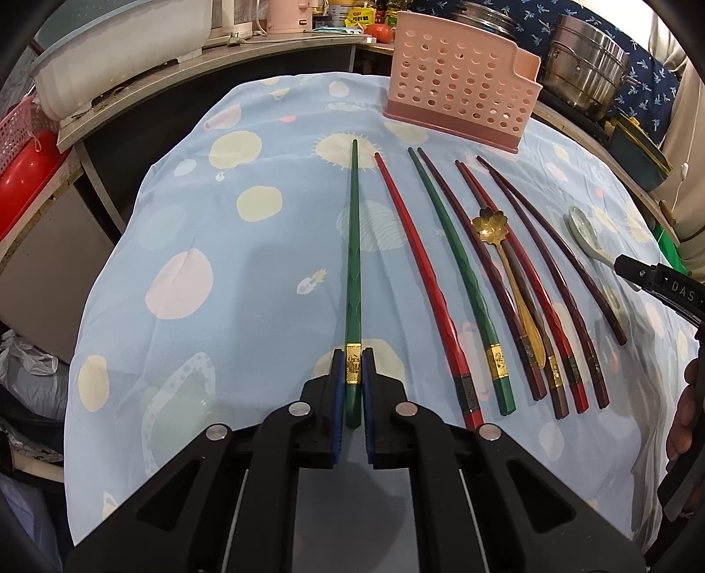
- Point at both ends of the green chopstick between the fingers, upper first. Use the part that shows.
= 355,139 and 352,428
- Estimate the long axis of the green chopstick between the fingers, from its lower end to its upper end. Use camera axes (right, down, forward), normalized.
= [0.01, -0.83, 0.56]
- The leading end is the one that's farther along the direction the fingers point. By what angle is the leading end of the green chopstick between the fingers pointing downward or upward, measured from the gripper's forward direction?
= 41 deg upward.
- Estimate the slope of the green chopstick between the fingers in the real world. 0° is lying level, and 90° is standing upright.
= 2 deg.
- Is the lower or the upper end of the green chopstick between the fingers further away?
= The upper end.
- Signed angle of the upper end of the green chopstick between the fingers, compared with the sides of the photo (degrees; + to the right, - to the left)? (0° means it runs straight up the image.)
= 0
